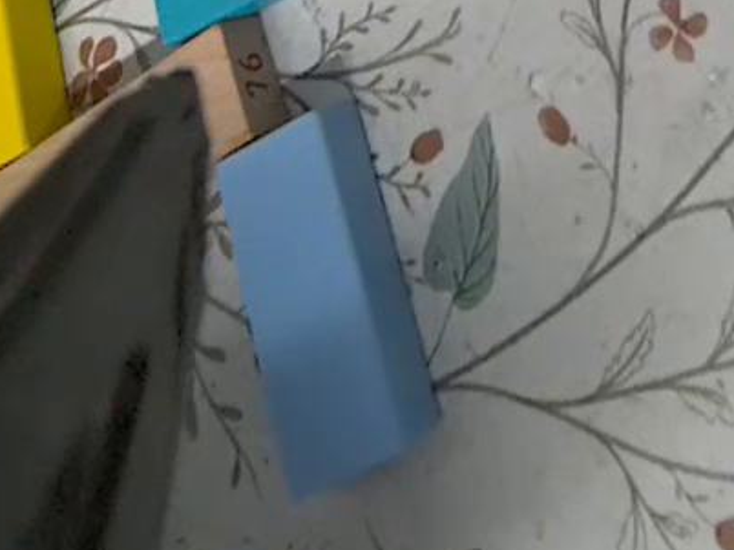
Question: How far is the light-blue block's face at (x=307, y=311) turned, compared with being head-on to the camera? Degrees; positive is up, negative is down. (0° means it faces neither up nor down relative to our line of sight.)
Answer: -16

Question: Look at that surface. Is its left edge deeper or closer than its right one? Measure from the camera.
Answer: deeper

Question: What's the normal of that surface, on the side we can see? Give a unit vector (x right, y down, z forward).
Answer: [-0.54, 0.22, -0.81]

